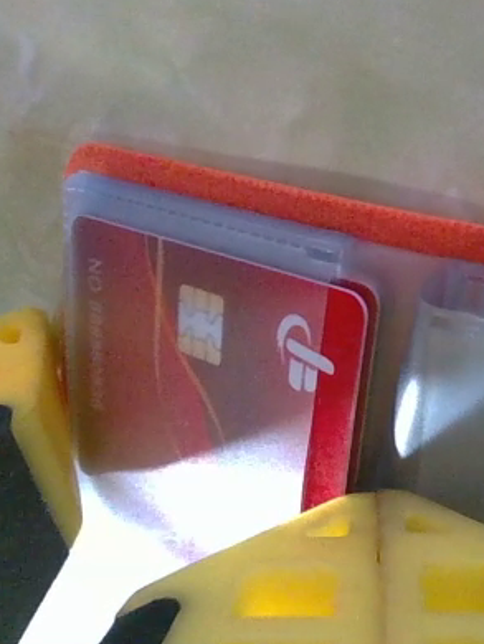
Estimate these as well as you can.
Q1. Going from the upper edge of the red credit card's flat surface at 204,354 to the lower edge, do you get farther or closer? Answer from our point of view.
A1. Farther.

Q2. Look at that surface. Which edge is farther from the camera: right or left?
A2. Left.

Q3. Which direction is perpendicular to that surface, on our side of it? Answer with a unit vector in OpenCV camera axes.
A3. [-0.57, 0.31, -0.76]

